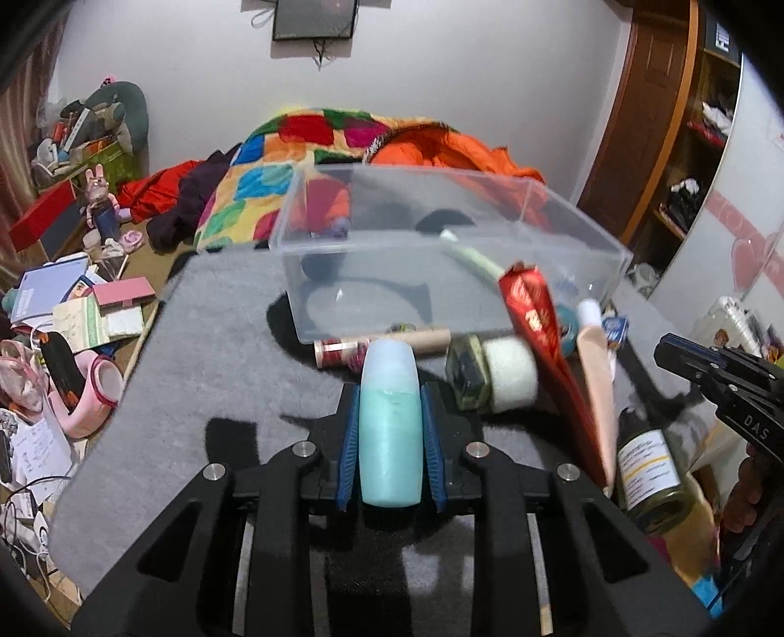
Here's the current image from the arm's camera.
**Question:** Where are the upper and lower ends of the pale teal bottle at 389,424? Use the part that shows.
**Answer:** 387,338 and 392,508

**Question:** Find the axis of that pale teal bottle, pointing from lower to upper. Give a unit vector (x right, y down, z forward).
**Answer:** (-0.03, -0.70, 0.71)

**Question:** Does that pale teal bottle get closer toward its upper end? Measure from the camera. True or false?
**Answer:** False.

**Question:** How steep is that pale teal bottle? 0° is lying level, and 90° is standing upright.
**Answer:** 1 degree.

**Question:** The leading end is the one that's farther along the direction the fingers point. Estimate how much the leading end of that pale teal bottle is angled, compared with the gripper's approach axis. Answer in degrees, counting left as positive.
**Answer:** 2

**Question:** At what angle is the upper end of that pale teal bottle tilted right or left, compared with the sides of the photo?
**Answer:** 2 degrees left.

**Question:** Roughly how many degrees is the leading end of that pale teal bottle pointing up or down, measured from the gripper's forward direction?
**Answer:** 29 degrees up.

